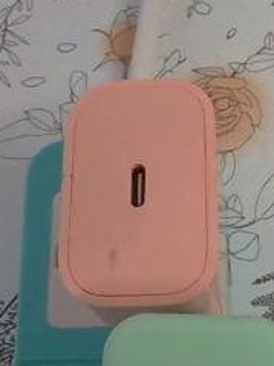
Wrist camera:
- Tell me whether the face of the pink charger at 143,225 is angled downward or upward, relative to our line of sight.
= Upward
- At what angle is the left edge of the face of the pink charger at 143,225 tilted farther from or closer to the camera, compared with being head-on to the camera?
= 8 degrees farther from the camera
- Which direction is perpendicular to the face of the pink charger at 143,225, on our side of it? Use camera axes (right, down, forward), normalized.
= x=-0.14, y=-0.37, z=-0.92
